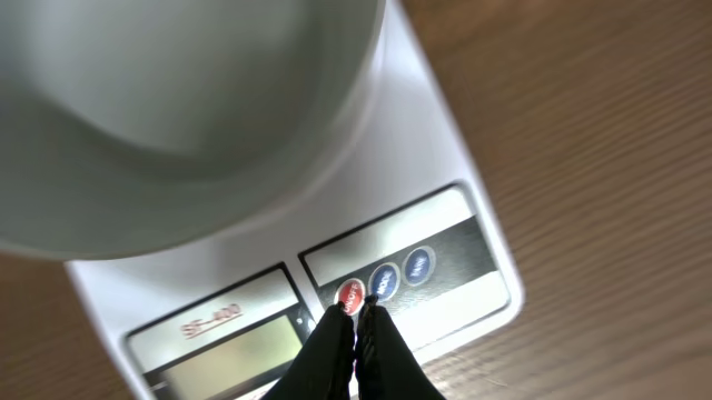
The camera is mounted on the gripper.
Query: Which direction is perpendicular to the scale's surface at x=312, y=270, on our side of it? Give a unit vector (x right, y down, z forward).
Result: x=0.05, y=0.09, z=-0.99
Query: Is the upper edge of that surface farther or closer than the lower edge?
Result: closer
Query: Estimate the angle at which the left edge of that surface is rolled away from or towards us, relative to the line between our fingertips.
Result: towards by 3°
